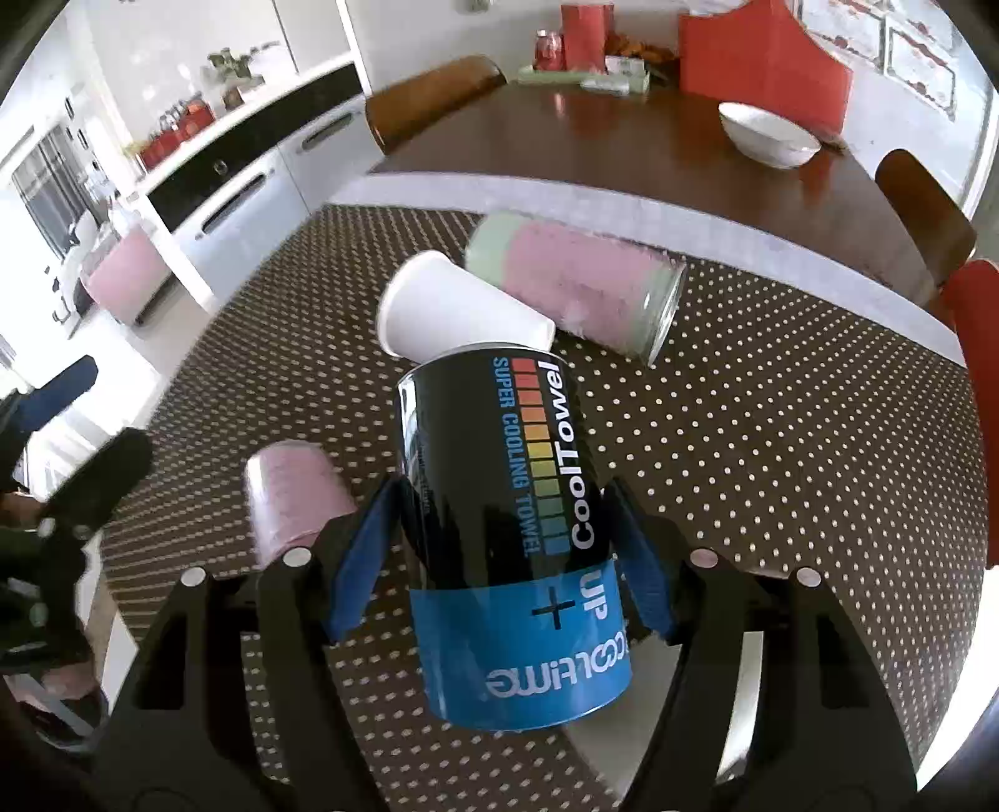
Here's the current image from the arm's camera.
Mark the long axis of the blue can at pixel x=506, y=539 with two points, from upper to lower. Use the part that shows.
x=485, y=344 and x=528, y=729
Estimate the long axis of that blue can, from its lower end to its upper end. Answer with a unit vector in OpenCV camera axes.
[-0.10, -0.93, 0.36]
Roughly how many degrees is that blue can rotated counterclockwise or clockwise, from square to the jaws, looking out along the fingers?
Counterclockwise by 8°.
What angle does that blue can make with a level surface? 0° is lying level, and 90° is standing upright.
9°.
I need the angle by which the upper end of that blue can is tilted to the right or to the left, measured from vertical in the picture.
To the left by 6°.
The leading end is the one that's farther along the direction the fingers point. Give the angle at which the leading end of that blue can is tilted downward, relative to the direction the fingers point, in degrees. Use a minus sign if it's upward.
-51
